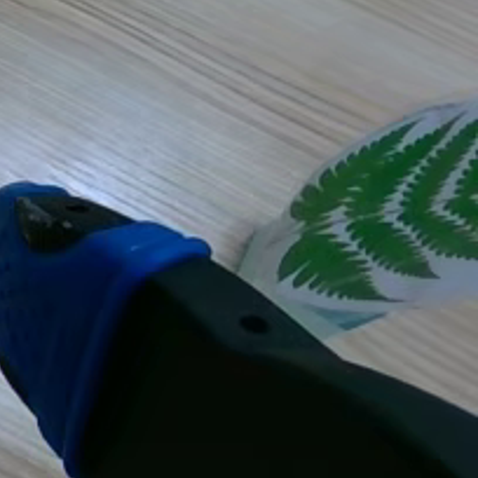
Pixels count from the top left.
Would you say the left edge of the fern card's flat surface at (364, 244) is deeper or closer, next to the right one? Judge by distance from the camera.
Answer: deeper
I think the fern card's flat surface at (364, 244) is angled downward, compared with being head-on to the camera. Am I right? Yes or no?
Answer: no
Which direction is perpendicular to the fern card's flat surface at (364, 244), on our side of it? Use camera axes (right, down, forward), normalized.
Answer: [-0.54, -0.61, -0.58]
